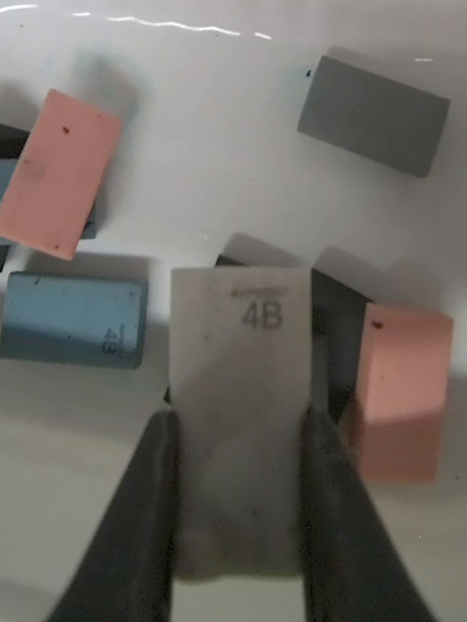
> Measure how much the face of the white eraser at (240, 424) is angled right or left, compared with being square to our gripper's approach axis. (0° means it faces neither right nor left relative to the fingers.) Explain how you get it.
Normal (right, down, forward): [-0.07, -0.02, -1.00]
Fingers: [0.01, -0.69, 0.72]
Result: left by 5°
